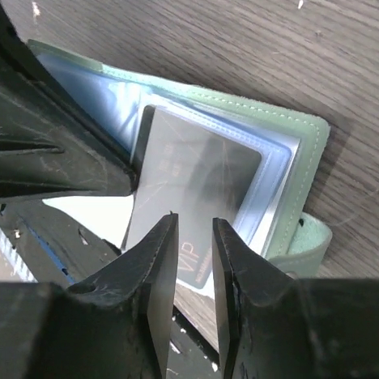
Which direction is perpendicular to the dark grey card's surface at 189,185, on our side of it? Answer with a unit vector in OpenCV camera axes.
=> [-0.44, 0.32, -0.84]
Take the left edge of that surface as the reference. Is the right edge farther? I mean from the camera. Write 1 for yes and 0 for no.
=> 0
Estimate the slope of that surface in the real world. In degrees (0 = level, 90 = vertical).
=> 14 degrees.
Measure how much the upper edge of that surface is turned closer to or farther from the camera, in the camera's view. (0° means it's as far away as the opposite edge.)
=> Closer by 20 degrees.
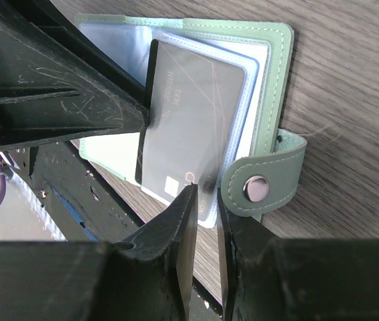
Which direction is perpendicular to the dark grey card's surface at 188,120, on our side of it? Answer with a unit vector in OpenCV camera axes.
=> [-0.60, 0.23, -0.77]
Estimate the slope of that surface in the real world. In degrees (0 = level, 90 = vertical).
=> 5 degrees.
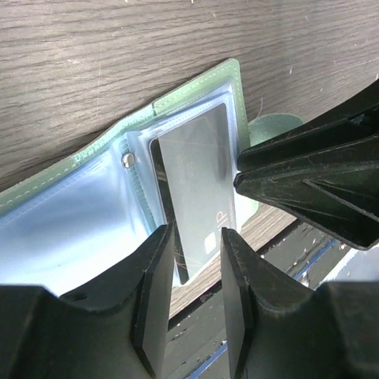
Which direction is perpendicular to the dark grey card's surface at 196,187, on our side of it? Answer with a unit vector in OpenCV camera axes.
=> [0.67, 0.29, -0.68]
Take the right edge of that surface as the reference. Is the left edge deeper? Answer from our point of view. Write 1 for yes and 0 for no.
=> 0
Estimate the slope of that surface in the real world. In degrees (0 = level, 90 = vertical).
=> 1 degree.
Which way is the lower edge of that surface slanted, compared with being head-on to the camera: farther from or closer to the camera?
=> Farther.
